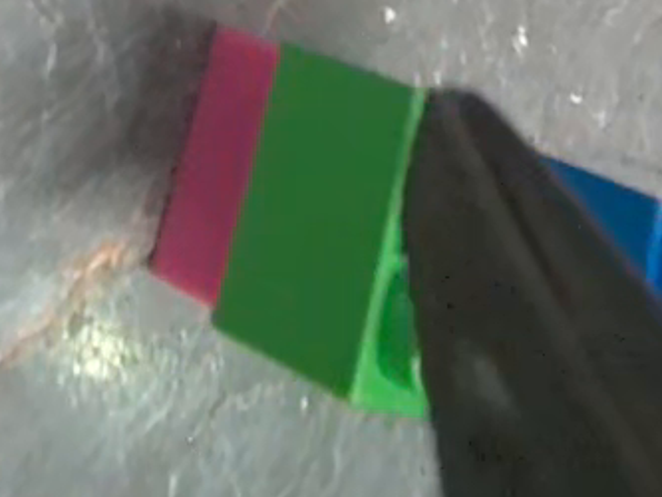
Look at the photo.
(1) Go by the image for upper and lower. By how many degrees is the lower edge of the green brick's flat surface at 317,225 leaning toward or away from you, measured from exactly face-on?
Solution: 1 deg toward.
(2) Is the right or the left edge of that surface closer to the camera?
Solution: Right.
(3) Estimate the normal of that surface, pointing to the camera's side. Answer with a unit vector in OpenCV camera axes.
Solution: x=-0.43, y=-0.01, z=-0.90
